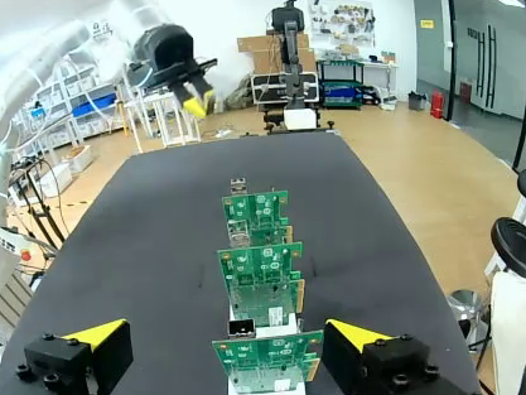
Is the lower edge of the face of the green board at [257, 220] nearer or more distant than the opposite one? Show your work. Normal (right, down, forward): (0.08, 0.57, -0.82)
Result: More distant
